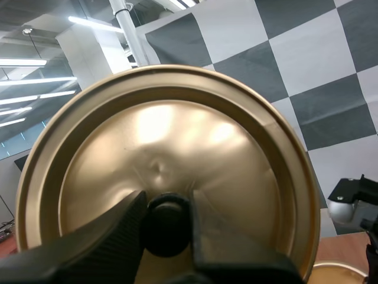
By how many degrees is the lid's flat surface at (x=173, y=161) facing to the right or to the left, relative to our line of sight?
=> 6° to the left
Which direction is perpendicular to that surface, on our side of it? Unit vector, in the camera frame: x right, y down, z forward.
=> x=-0.04, y=-0.11, z=-0.99
